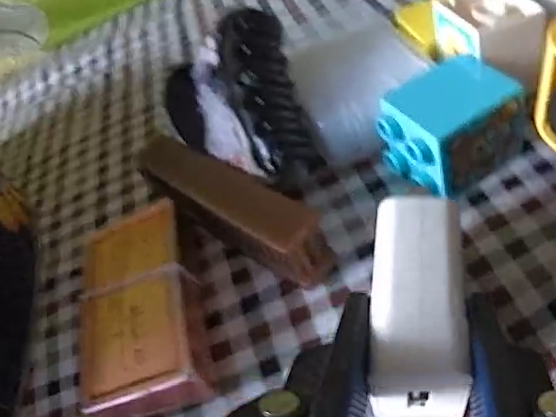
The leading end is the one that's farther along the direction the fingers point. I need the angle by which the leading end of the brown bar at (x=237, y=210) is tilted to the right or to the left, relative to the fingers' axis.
To the left by 59°.
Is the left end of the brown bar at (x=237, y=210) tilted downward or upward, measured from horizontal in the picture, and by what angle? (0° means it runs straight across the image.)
Upward by 33°.
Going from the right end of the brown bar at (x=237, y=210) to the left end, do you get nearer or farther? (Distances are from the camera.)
Farther.
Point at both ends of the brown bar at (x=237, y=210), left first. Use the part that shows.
(x=144, y=147) and (x=332, y=268)
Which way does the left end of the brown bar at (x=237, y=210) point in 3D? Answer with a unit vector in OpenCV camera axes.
(-0.69, -0.40, 0.60)
